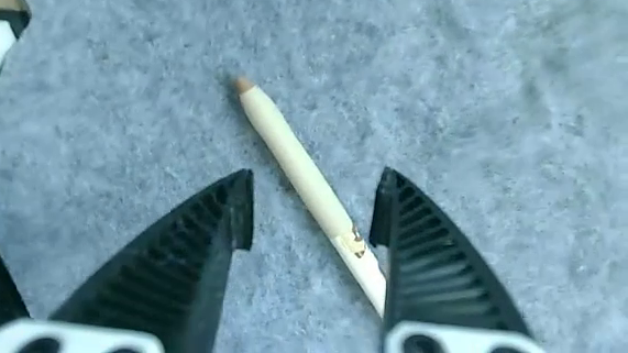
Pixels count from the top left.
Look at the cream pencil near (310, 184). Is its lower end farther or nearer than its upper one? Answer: farther
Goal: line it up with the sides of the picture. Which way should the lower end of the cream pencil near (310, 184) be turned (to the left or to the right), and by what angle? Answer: turn it left by 33°
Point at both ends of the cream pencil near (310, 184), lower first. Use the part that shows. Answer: (392, 309) and (236, 72)
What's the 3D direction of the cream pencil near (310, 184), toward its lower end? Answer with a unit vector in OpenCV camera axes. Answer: [0.54, 0.81, 0.25]
